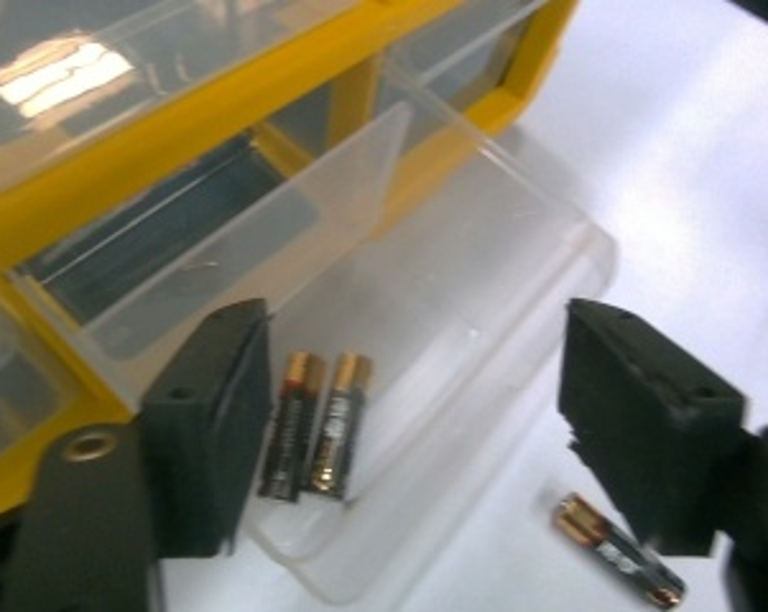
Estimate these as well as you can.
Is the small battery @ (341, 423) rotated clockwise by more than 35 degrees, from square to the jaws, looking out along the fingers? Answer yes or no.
No.
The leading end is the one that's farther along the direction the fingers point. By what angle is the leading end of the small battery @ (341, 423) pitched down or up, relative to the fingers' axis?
45 degrees up.
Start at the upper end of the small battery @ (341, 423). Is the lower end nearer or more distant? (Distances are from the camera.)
Nearer.
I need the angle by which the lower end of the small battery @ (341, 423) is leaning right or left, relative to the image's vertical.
14 degrees left.
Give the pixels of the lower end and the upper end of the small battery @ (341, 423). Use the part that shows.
(323, 495) and (358, 354)
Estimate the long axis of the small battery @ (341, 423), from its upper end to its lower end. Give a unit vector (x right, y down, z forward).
[-0.20, 0.87, -0.46]
